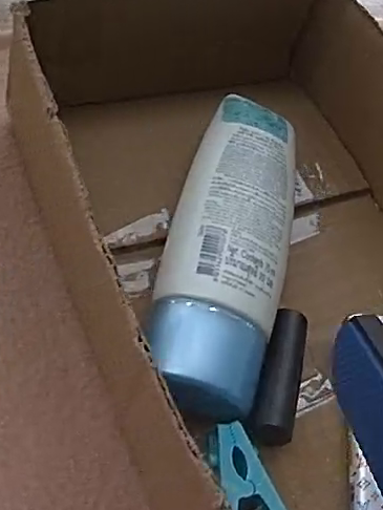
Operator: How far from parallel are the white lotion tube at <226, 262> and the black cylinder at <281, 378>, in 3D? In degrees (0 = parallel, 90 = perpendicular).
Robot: 6 degrees
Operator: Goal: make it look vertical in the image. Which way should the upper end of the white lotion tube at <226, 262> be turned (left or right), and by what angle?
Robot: Turn it left by 11 degrees
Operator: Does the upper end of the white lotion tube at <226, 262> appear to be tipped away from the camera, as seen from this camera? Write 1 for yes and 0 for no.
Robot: 1
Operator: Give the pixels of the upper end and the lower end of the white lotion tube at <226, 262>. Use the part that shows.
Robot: <255, 97> and <191, 425>
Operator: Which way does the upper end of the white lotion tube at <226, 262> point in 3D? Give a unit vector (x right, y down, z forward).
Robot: (0.19, -0.81, 0.55)
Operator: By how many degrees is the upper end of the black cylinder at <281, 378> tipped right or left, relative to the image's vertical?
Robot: Right by 12 degrees
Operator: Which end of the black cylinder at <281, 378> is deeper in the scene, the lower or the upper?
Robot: Upper
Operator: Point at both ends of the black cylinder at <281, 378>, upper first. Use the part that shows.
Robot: <295, 309> and <265, 446>
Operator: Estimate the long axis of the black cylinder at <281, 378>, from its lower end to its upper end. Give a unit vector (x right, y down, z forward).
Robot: (0.25, -0.76, 0.61)
